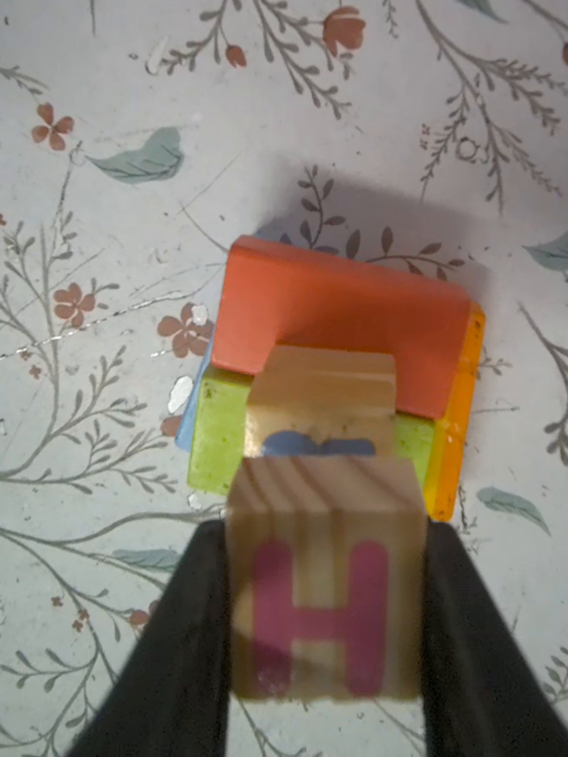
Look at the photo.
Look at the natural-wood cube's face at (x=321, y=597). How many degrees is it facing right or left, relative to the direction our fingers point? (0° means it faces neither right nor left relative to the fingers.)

1° left.

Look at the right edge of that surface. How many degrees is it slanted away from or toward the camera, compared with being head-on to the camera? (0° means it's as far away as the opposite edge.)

1° toward.

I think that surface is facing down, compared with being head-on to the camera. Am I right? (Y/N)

Y

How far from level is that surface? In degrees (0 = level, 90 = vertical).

4°.

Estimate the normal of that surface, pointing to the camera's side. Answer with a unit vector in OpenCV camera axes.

x=-0.08, y=0.40, z=-0.91

